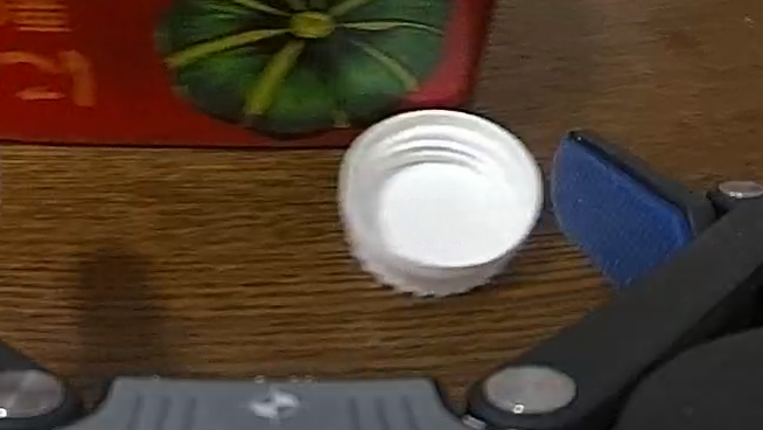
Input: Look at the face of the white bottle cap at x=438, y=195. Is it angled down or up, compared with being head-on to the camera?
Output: Up.
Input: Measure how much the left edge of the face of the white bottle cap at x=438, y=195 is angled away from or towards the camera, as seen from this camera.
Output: Towards by 5 degrees.
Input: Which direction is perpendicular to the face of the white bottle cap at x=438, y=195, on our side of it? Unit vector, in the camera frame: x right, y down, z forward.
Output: [0.03, -0.55, -0.83]
